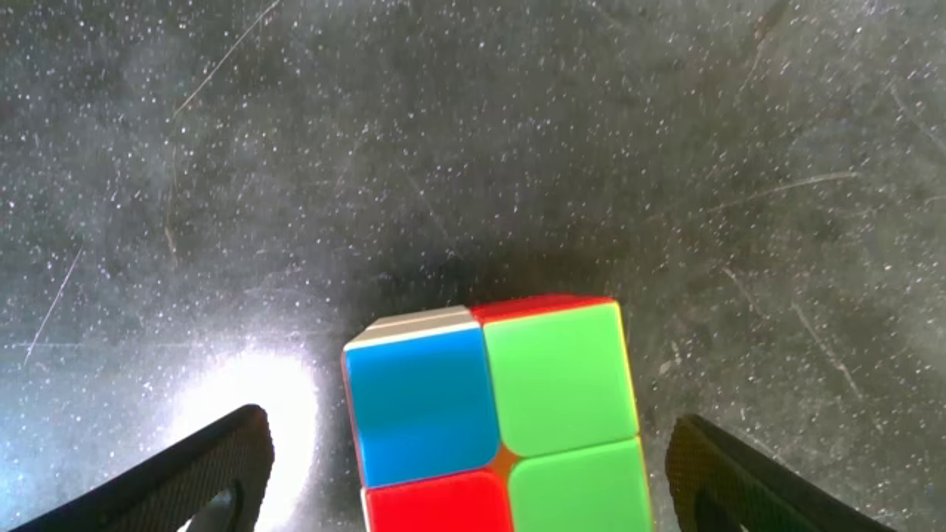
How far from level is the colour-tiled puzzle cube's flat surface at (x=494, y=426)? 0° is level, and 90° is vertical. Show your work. Normal (right, down, forward): (0.07, -0.05, -1.00)
Up: (0.06, -0.07, -1.00)
Result: 1°
